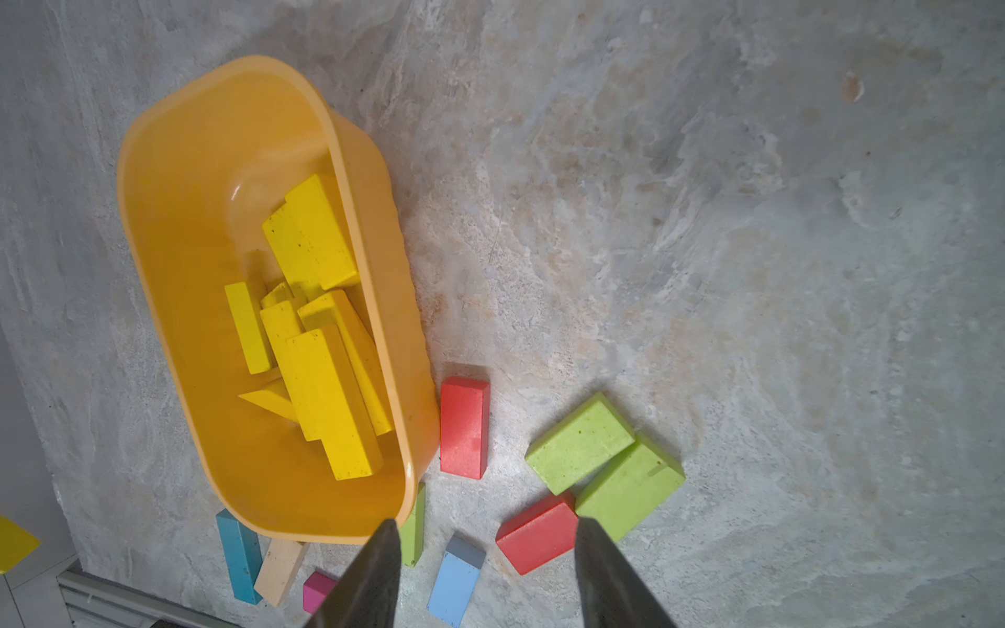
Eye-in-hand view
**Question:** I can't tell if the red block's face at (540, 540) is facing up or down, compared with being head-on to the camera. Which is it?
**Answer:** Down.

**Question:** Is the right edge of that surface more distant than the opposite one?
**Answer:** No.

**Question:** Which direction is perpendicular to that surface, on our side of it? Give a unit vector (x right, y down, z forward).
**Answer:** [-0.25, 0.20, -0.95]

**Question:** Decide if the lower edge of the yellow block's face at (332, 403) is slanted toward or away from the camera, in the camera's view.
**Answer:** Away.

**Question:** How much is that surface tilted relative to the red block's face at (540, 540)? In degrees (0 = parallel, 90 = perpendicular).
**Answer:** 1 degree.

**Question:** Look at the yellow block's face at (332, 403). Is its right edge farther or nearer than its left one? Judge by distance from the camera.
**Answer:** Nearer.

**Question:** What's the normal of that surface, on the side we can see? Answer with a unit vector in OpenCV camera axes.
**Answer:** [-0.24, 0.18, -0.95]

